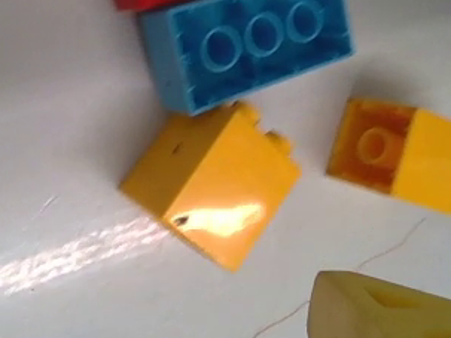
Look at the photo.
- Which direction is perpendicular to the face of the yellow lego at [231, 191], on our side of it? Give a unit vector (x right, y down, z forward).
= [0.53, 0.20, -0.82]
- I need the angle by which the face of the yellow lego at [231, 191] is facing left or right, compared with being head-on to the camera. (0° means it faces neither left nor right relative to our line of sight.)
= Right by 34°.
